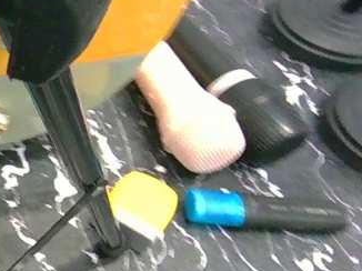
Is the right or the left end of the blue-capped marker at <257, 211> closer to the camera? the left end
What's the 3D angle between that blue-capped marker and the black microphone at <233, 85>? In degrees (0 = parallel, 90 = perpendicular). 70 degrees
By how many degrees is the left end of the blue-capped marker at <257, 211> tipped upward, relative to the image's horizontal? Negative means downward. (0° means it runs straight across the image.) 5
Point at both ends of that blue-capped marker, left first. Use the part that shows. <183, 204> and <347, 220>
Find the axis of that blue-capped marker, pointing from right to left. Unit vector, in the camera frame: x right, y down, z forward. (-0.89, -0.14, -0.44)
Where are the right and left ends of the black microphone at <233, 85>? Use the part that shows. <297, 148> and <172, 26>
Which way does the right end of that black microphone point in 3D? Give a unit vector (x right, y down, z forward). (0.52, 0.69, -0.51)
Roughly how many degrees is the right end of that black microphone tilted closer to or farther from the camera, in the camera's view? closer to the camera by 32 degrees
